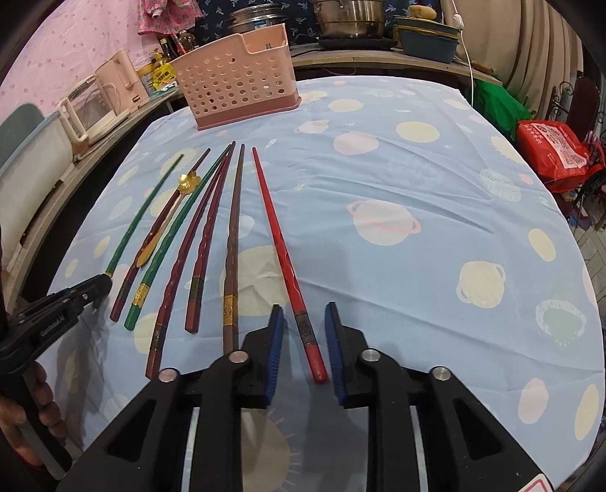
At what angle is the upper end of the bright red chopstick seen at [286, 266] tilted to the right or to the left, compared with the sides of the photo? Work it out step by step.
Ends: upper [253, 147]; lower [323, 383]
Result: 16 deg left.

